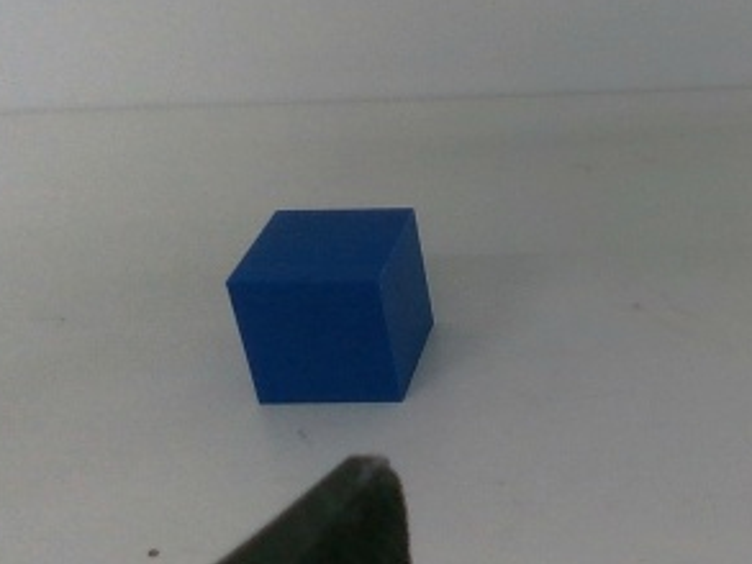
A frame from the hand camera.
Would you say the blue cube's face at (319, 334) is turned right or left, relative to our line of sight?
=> Left
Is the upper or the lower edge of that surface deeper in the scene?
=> Lower
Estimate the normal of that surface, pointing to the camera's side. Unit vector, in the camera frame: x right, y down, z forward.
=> x=-0.22, y=0.55, z=-0.81
